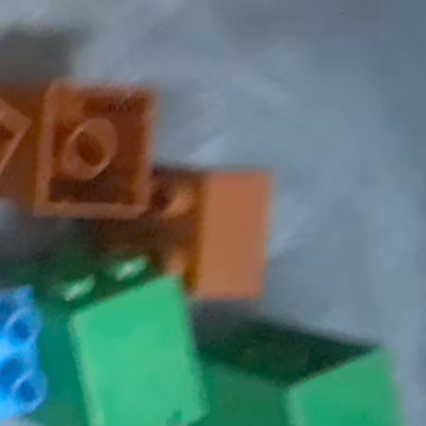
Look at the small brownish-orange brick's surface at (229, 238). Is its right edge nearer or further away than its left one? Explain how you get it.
Normal (right, down, forward): x=0.76, y=0.11, z=-0.65
Result: further away

